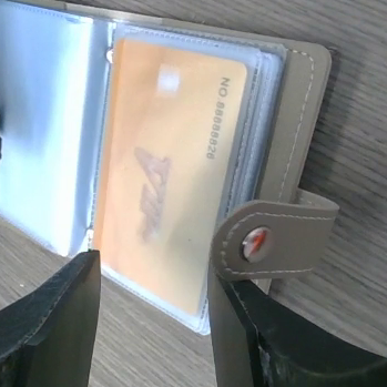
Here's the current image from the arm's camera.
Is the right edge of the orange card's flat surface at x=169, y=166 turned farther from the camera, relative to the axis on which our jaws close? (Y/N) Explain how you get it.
Normal (right, down, forward): [-0.52, 0.18, -0.84]
Line between the fingertips: [1.00, 0.01, 0.07]
Result: N

